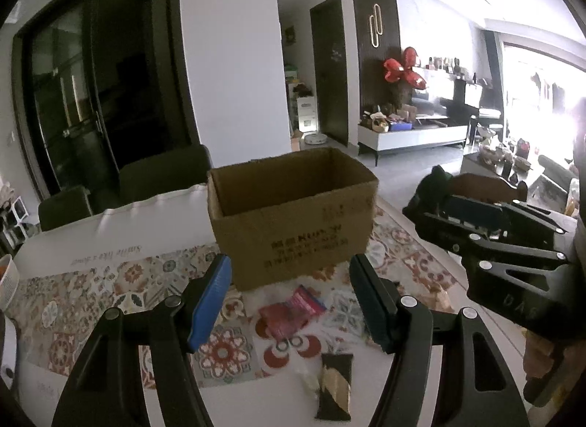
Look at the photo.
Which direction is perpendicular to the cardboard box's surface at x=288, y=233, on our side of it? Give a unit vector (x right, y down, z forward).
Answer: (0.30, 0.58, -0.76)
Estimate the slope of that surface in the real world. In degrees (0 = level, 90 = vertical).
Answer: 87°.
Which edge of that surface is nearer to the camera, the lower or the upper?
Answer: The upper edge.
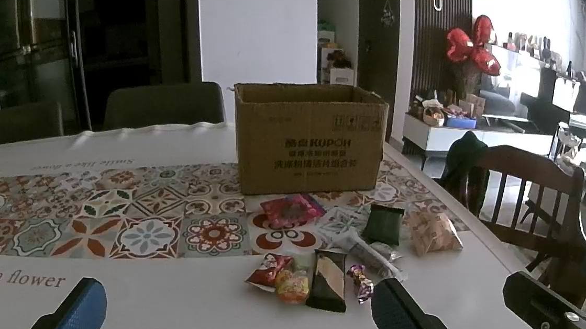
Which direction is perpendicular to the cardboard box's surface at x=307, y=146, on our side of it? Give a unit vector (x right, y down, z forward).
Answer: (0.18, 0.43, -0.88)
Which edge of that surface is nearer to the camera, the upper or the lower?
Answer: The upper edge.
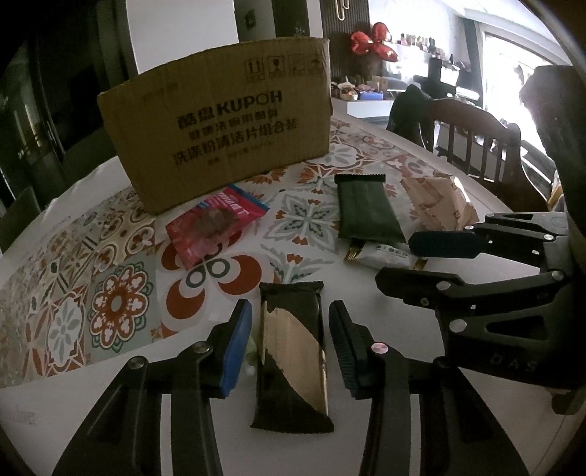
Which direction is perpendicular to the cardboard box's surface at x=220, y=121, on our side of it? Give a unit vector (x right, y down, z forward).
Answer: (0.43, 0.66, -0.61)
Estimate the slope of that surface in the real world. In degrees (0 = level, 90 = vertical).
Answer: 87°.
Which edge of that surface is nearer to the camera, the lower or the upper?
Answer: The upper edge.
